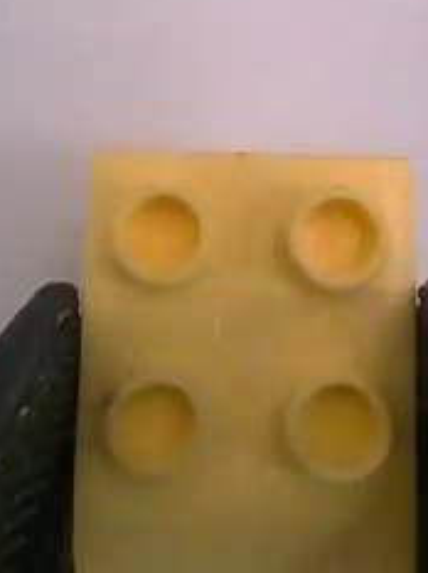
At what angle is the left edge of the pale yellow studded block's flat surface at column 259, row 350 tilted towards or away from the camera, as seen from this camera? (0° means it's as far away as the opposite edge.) towards by 3 degrees
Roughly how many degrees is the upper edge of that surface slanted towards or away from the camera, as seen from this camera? towards by 4 degrees
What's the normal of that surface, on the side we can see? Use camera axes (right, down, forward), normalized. (0.00, 0.01, -1.00)
